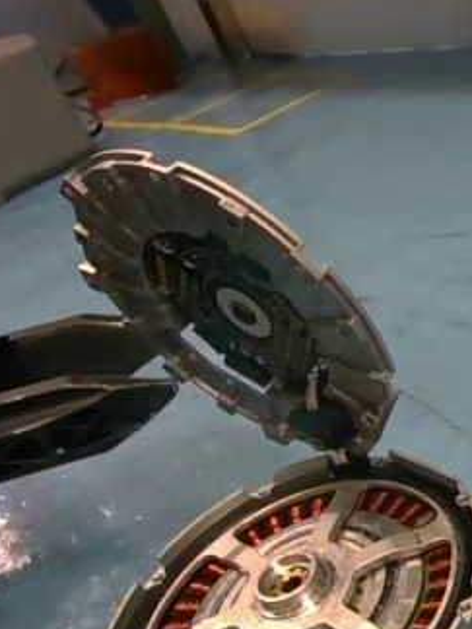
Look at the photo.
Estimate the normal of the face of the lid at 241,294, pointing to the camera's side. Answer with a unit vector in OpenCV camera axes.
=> [-0.62, 0.61, -0.49]
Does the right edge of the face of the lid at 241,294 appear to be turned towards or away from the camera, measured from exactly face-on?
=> Towards.
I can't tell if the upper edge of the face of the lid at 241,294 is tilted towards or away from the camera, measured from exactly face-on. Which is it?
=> Towards.
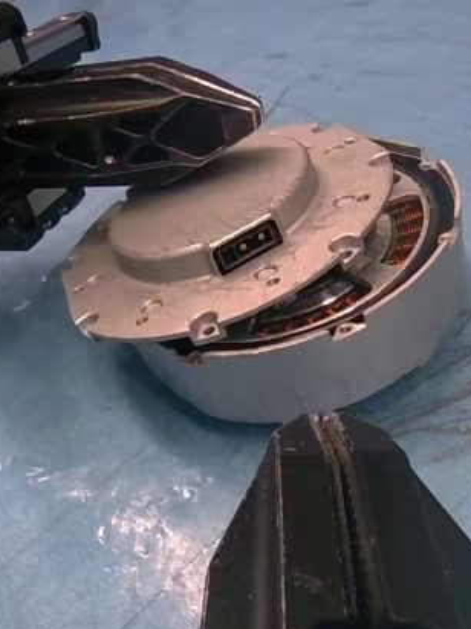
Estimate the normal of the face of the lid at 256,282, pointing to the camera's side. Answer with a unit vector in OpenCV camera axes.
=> [-0.34, -0.70, -0.62]
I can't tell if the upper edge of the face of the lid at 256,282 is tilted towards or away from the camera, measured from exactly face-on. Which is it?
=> Away.
